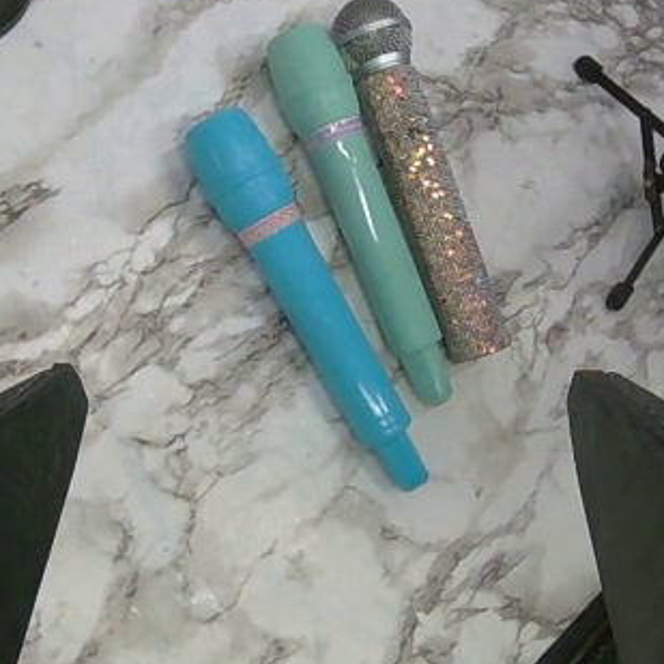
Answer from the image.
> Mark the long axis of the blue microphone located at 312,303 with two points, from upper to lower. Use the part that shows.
206,118 and 418,486
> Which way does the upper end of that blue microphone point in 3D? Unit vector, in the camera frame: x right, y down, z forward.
[-0.49, -0.85, -0.17]
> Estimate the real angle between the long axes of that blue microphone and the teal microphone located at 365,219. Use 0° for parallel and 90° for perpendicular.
9°
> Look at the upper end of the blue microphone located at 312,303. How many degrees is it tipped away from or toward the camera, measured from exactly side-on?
8° toward the camera
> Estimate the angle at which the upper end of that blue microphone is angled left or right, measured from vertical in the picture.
30° left
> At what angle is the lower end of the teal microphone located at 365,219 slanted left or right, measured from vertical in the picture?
22° right
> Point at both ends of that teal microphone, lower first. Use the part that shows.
440,402 and 288,29
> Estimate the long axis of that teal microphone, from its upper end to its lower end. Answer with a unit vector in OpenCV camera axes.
[0.38, 0.92, 0.09]
